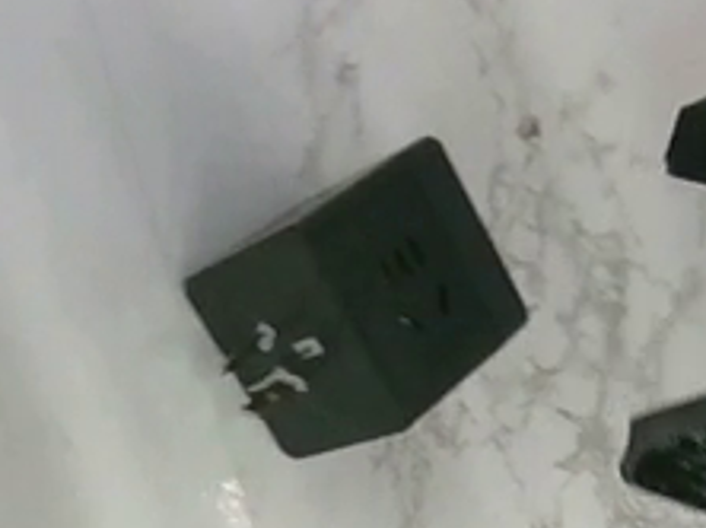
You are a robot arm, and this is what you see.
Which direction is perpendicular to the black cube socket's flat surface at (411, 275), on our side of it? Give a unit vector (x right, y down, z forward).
x=0.53, y=-0.28, z=-0.80
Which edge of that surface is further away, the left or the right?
the right edge
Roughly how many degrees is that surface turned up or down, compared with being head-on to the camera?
19 deg up
